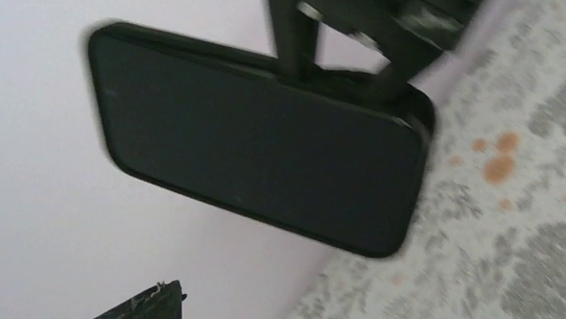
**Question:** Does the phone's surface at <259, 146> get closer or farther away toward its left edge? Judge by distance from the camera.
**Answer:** Farther away

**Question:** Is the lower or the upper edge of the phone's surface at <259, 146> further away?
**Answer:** Lower

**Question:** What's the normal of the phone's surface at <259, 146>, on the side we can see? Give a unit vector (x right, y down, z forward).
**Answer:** x=-0.45, y=0.52, z=-0.72

